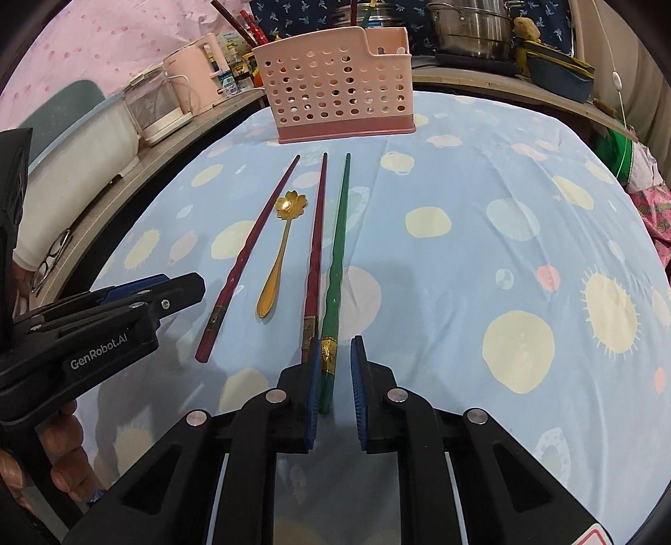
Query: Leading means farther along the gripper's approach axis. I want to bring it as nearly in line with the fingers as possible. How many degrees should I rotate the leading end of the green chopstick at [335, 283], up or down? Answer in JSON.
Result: {"turn": "down", "degrees": 39}
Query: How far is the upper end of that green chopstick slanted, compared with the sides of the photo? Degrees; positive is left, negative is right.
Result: -5
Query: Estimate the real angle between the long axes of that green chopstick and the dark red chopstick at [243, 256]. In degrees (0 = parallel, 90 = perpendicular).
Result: 6 degrees
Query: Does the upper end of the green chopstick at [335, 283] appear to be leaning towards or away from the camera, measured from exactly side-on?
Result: Away
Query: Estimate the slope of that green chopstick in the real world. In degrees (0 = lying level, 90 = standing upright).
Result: 1 degree
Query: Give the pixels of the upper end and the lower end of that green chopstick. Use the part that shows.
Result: [347, 153] and [323, 413]
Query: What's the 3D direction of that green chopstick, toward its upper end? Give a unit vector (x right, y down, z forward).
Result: (0.08, -0.78, 0.62)
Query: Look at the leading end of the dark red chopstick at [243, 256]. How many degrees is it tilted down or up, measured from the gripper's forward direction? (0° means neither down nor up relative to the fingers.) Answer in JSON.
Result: {"direction": "up", "degrees": 41}
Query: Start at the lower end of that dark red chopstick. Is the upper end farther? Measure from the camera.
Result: Yes
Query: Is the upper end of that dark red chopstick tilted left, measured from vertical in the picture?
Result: No
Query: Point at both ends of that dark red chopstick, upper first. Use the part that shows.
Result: [299, 155] and [200, 362]
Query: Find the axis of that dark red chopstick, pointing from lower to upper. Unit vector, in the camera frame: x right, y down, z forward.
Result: (0.17, -0.79, 0.58)
